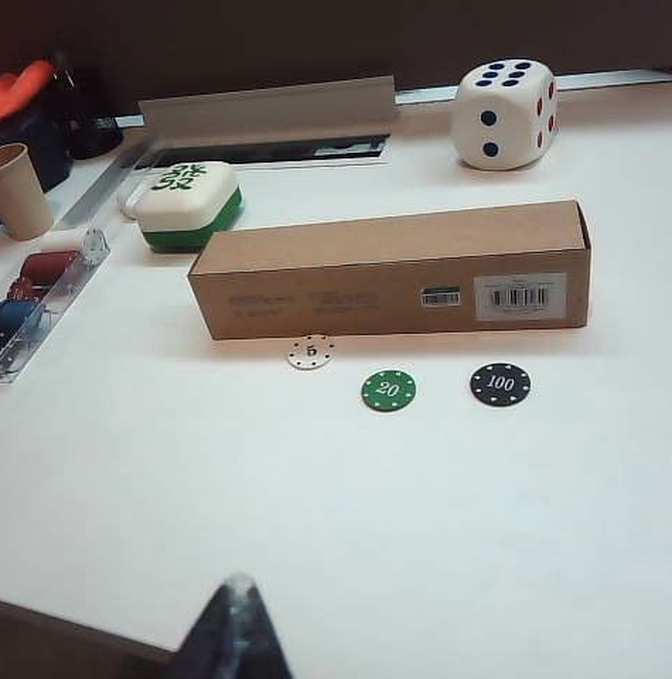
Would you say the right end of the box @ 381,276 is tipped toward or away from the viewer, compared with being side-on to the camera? toward
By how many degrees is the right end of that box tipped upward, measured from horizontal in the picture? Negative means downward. 4
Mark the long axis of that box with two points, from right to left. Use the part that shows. 591,261 and 189,290
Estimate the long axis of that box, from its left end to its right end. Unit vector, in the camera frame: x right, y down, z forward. (0.97, -0.04, -0.23)
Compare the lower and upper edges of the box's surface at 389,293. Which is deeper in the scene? lower
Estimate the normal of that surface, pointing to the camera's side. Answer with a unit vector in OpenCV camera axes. (-0.17, 0.64, -0.75)
